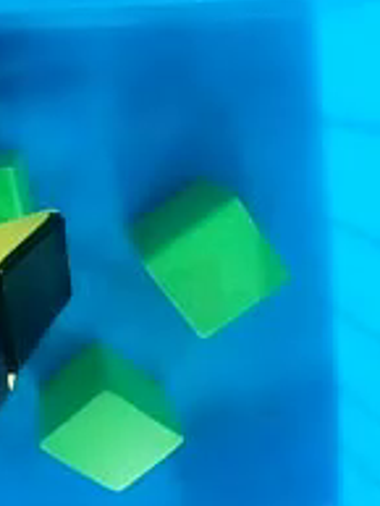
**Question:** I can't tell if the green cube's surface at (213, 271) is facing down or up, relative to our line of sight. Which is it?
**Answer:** down

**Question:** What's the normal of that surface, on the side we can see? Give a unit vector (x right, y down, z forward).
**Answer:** [0.25, 0.29, -0.92]

